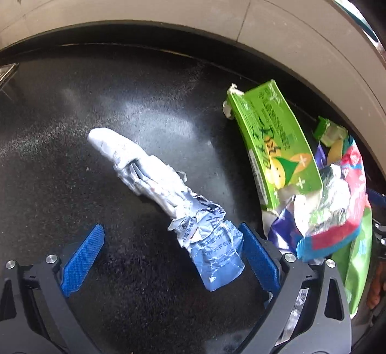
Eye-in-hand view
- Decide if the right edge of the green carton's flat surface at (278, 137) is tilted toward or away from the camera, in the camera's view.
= Toward the camera
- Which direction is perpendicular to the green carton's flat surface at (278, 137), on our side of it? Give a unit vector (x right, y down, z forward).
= (-0.69, 0.00, -0.73)
